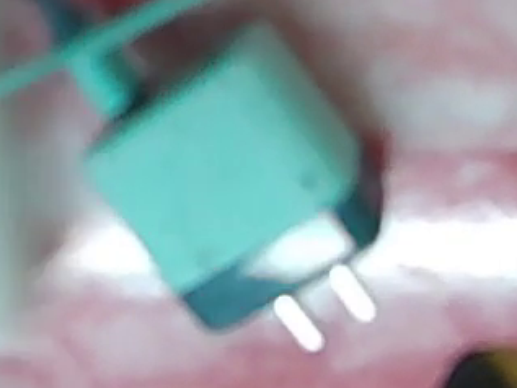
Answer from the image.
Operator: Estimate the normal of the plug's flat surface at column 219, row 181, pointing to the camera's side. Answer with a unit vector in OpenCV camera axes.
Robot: (-0.12, 0.34, -0.93)
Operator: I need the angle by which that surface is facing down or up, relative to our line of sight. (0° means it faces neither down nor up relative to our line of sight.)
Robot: 19 degrees down
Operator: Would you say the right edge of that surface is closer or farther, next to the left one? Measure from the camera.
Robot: closer
